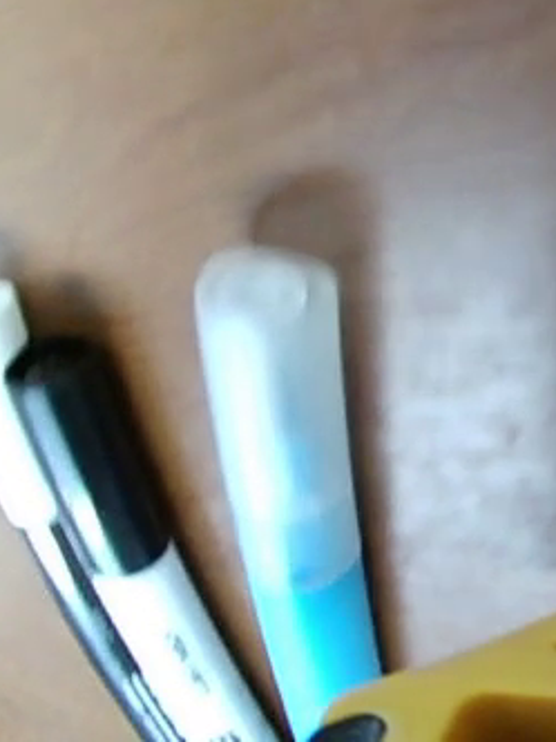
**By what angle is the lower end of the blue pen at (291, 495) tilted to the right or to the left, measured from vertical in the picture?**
9° to the right

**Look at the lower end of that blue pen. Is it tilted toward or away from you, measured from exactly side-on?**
away from me

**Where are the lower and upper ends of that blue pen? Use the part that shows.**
(342, 733) and (264, 248)

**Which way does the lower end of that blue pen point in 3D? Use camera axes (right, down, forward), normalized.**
(0.07, 0.87, 0.49)

